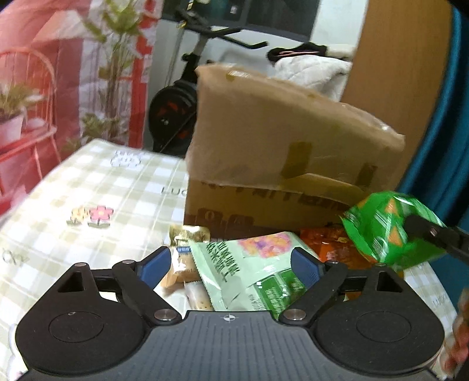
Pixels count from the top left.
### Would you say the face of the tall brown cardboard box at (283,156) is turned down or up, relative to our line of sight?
down

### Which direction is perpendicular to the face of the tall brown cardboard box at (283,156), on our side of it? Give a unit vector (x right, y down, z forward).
[0.02, 0.55, -0.84]

